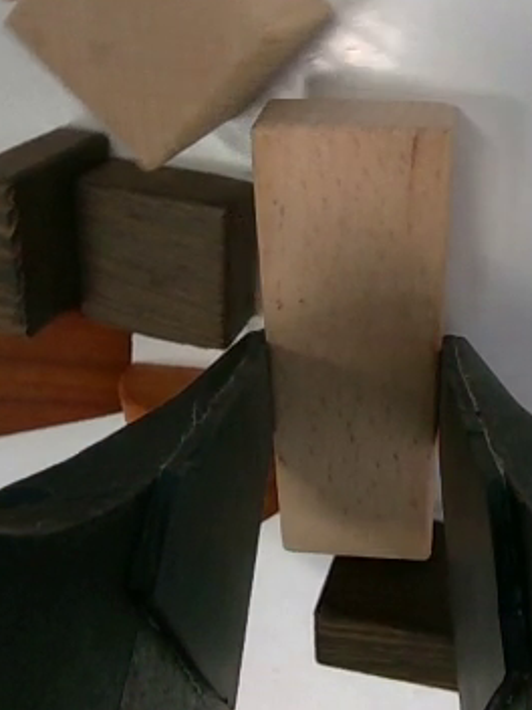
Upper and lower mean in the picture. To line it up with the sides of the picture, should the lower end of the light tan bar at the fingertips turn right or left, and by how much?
Turn it left by 1 degree.
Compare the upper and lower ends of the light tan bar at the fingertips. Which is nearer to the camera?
Upper.
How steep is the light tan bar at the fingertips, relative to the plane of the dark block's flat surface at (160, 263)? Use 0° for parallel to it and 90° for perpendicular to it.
2 degrees.
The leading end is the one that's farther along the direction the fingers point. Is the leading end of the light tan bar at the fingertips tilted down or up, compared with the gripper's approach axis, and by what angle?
Up by 65 degrees.
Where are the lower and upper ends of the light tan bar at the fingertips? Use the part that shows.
(356, 561) and (350, 97)
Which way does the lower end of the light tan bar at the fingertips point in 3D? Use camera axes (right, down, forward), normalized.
[0.06, 0.84, 0.53]
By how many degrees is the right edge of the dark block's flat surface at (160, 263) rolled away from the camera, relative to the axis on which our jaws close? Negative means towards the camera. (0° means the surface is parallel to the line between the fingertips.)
-10
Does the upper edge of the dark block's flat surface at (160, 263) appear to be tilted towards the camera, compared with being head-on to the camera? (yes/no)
Yes.
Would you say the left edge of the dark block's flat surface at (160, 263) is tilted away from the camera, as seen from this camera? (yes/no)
Yes.
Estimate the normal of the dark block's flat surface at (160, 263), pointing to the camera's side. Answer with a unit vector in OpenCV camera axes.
[-0.32, 0.49, -0.81]
